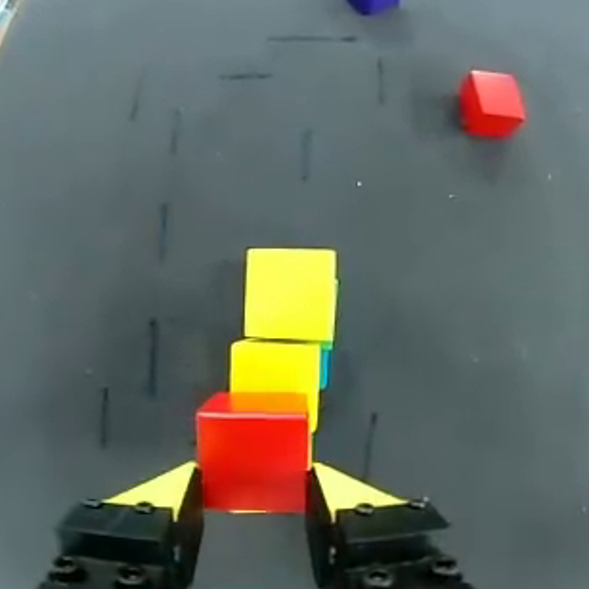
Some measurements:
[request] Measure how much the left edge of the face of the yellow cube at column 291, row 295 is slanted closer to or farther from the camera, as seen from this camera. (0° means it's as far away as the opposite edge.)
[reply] Farther from the camera by 4°.
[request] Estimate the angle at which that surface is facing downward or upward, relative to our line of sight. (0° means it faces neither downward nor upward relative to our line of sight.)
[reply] Upward by 4°.
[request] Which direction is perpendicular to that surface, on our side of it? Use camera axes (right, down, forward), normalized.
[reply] [-0.06, -0.07, -1.00]
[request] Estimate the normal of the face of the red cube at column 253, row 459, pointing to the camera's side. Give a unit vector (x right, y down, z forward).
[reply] [0.03, -0.02, -1.00]
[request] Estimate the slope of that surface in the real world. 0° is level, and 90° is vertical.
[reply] 6°.
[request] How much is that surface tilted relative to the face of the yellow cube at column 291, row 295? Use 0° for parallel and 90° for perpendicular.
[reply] 6°.
